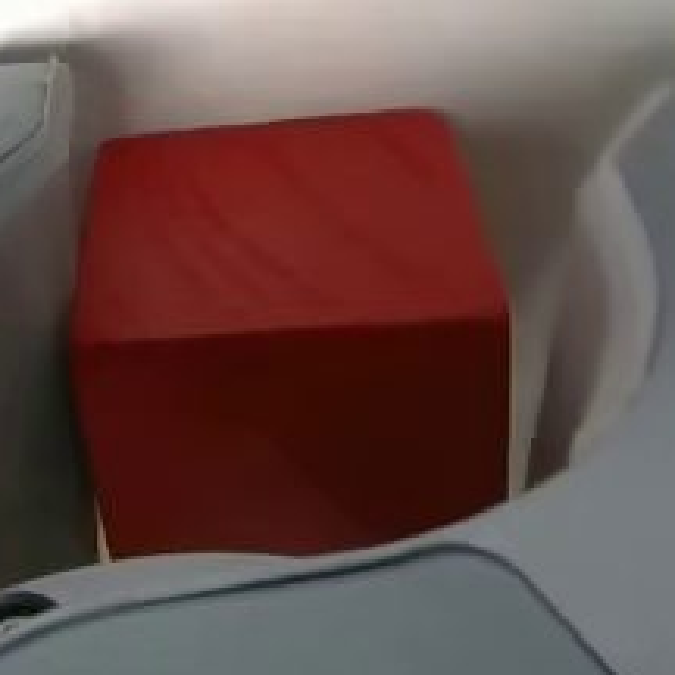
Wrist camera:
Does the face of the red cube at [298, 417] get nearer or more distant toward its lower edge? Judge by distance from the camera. more distant
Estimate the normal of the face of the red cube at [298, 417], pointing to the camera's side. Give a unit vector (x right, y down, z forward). x=0.08, y=0.57, z=-0.82
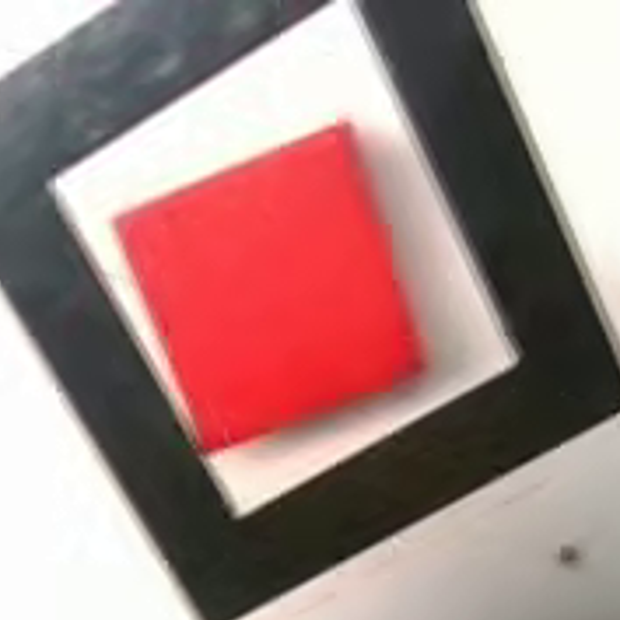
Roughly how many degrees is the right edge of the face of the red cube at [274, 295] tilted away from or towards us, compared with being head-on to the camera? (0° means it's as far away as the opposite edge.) away from us by 1°
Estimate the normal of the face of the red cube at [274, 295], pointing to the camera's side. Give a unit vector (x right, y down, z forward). x=0.04, y=0.08, z=-1.00
